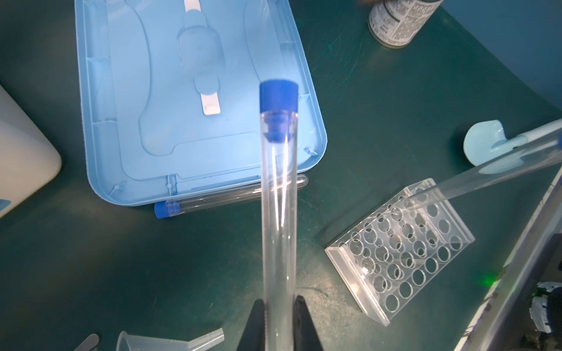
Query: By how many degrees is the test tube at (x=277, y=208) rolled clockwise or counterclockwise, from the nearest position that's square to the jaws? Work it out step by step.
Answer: Ends: upper (x=276, y=79); lower (x=278, y=350)
Axis, lower to upper (right, down, forward): x=-0.01, y=-1.00, z=-0.07
Fingers: x=-0.03, y=-0.37, z=0.93
Result: 0°
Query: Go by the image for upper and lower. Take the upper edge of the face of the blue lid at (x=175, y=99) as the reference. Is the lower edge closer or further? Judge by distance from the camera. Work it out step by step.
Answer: Normal (right, down, forward): x=0.16, y=-0.29, z=-0.94
Result: Closer
